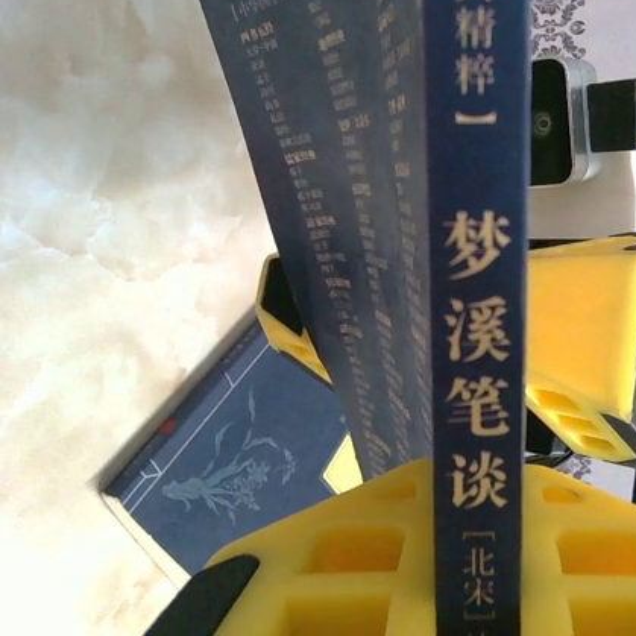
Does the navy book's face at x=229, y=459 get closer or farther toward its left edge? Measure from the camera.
Closer.
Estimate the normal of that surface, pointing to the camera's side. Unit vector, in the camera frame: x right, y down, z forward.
[0.74, -0.05, -0.67]
